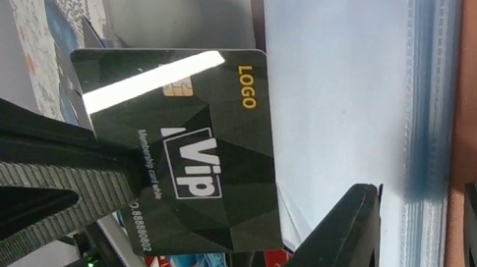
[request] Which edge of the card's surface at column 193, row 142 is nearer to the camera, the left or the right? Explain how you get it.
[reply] Normal (right, down, forward): x=-0.34, y=0.52, z=-0.78
Result: Right.
